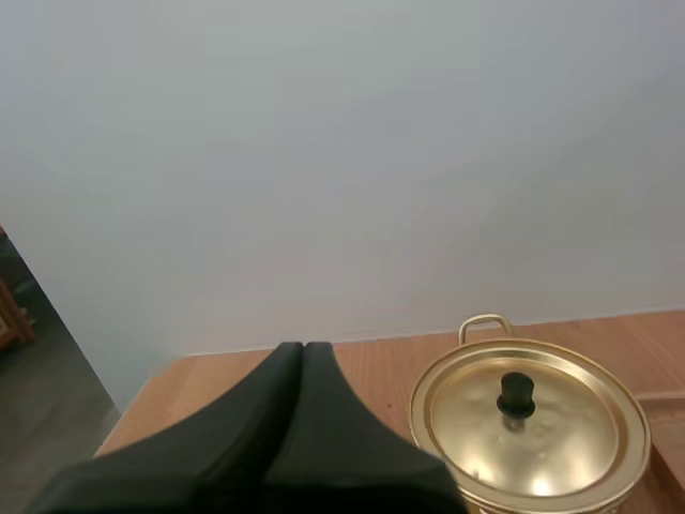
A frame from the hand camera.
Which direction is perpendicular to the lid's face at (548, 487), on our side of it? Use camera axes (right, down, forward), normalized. (-0.20, -0.90, -0.40)
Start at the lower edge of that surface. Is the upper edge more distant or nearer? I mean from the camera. more distant
